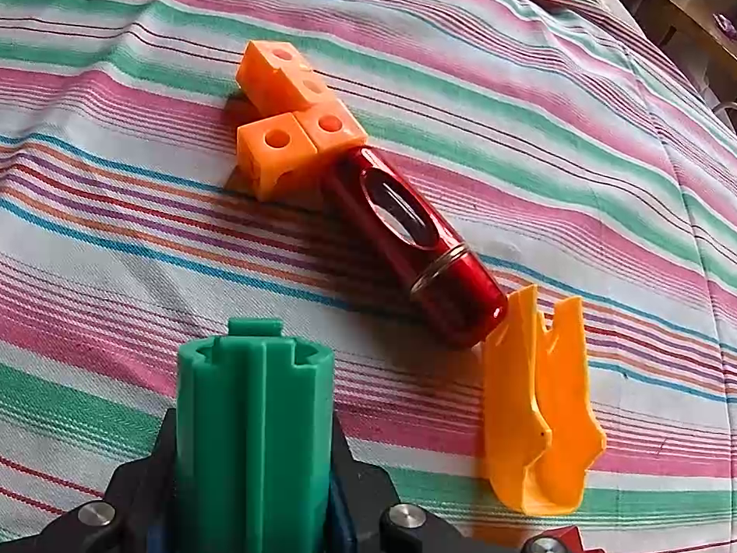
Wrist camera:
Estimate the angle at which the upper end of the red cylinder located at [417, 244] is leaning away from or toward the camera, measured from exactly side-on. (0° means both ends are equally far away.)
11 degrees away from the camera.
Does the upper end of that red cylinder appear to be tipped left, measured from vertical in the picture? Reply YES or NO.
YES
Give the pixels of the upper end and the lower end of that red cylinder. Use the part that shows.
[341, 157] and [487, 335]
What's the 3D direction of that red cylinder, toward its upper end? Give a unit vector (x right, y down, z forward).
x=-0.60, y=-0.77, z=0.20
